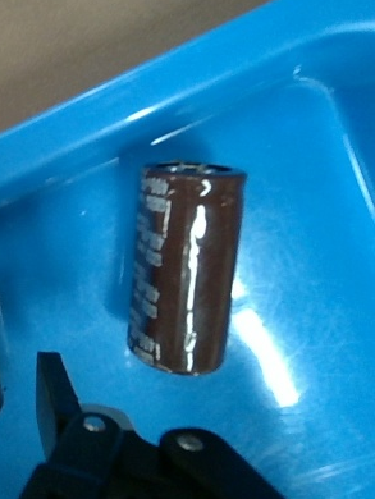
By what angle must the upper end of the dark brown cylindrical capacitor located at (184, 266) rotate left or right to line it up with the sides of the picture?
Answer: turn it left by 4 degrees
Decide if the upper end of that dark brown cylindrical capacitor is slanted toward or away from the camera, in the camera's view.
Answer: toward
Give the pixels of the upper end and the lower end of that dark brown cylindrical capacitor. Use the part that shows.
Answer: (191, 163) and (177, 373)
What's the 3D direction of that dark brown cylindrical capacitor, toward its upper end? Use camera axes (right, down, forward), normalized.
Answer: [0.07, -0.95, -0.29]
